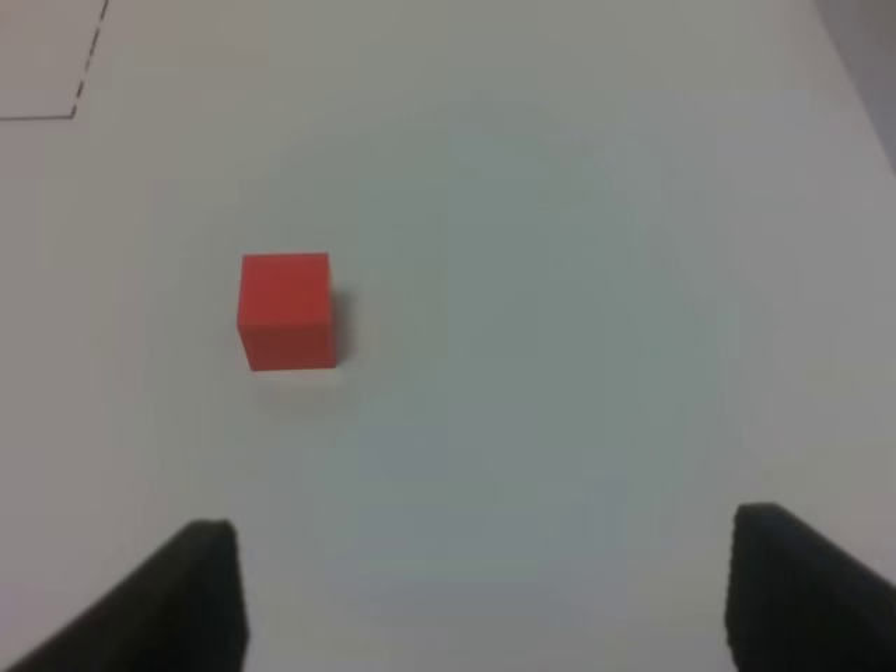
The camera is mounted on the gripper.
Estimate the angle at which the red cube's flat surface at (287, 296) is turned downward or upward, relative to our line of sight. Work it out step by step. Normal (right, down, forward): x=0.00, y=-0.61, z=-0.80
Result: 40° up
